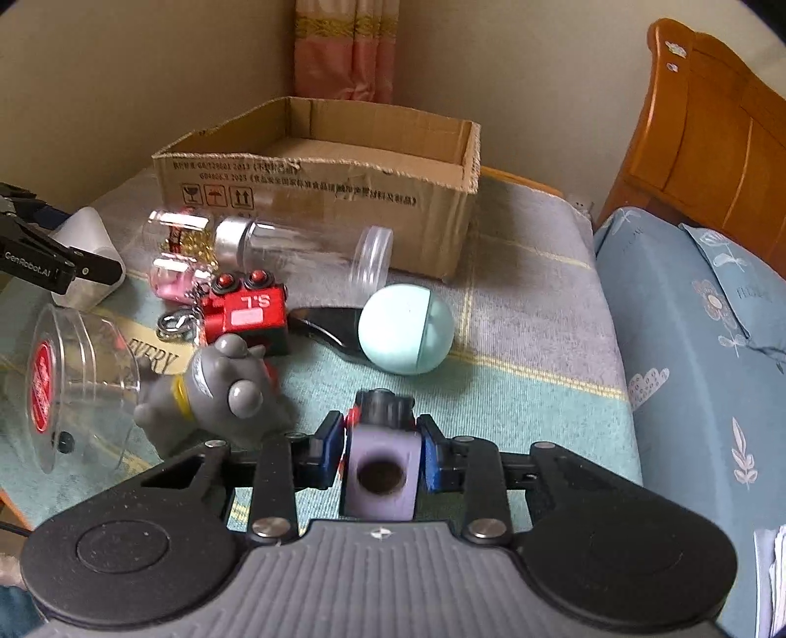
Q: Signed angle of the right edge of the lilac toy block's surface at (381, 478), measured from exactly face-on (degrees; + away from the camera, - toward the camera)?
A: -1
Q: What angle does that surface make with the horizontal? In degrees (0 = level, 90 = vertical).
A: 34°
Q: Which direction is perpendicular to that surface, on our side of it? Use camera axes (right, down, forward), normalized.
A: (0.00, -0.19, -0.98)
